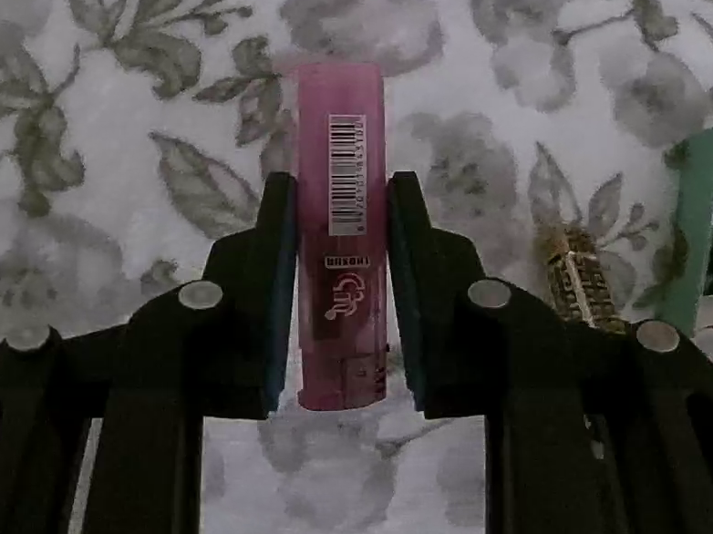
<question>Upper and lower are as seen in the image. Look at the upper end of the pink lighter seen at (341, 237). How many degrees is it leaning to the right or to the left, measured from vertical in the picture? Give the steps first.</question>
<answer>Ends: upper (337, 62); lower (345, 411)
Result: left by 1 degree</answer>
